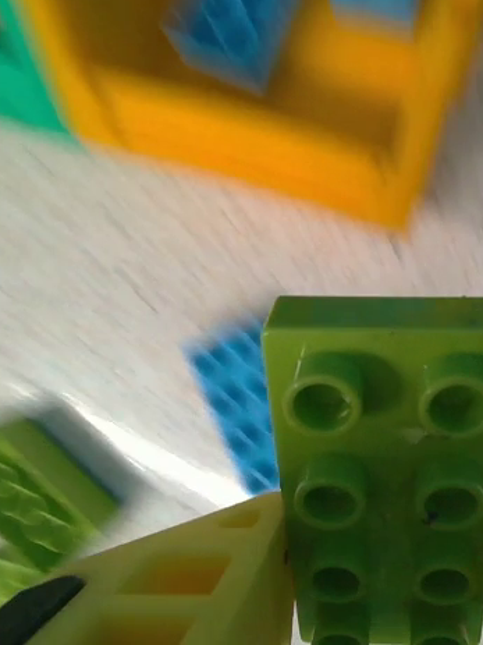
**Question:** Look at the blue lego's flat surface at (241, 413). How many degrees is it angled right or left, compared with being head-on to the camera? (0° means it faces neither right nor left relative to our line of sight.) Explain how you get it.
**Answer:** Normal (right, down, forward): [-0.29, 0.07, -0.95]
Result: 17 degrees left

